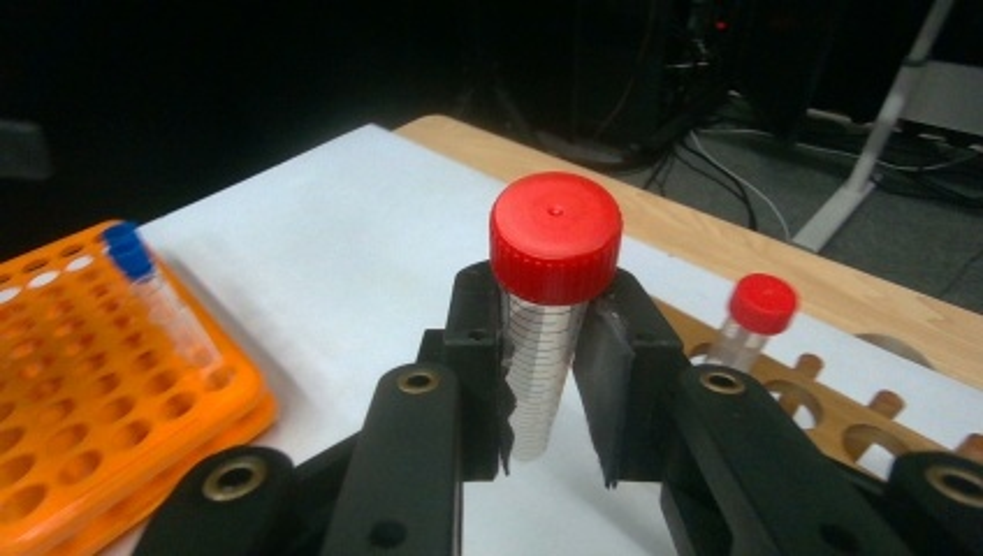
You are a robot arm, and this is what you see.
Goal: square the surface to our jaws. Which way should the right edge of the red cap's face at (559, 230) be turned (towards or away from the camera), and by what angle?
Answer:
0 deg.
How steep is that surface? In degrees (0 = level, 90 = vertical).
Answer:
11 deg.
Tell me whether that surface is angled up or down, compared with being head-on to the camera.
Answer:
Up.
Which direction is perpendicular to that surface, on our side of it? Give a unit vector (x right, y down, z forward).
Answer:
[0.01, -0.62, -0.78]
